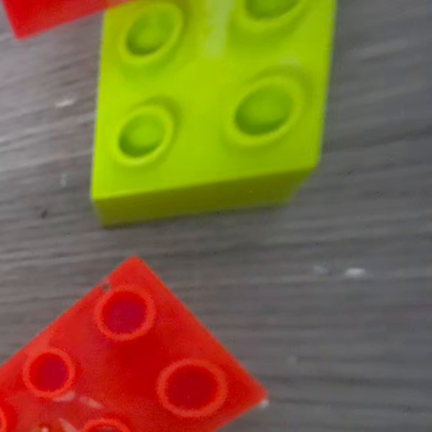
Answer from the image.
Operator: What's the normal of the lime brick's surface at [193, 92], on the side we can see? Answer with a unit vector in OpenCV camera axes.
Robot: [0.06, -0.22, -0.97]
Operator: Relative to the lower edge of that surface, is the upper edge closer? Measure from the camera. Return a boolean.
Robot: false
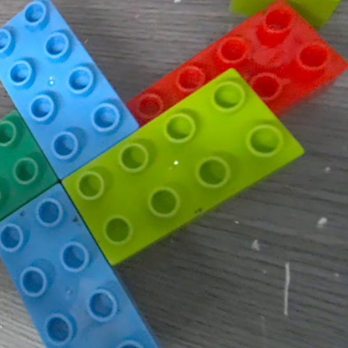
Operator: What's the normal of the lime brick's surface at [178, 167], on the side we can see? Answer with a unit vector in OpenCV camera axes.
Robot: [0.07, -0.18, -0.98]
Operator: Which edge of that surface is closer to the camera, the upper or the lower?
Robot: lower
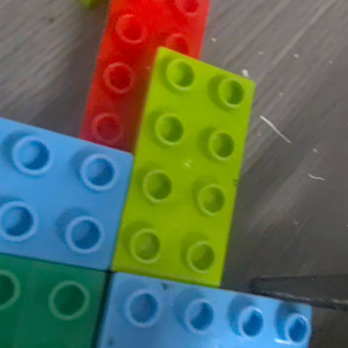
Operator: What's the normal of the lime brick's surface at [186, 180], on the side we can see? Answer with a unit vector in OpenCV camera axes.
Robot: [0.21, -0.17, -0.96]
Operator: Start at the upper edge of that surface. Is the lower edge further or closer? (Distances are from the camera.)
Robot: closer
